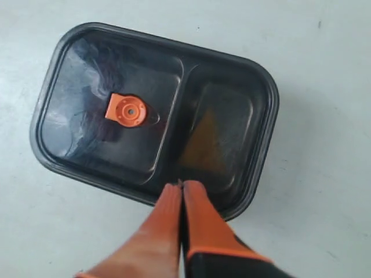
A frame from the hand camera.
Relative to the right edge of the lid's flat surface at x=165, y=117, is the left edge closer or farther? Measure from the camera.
farther
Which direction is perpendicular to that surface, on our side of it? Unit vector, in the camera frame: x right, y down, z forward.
[-0.11, -0.04, -0.99]
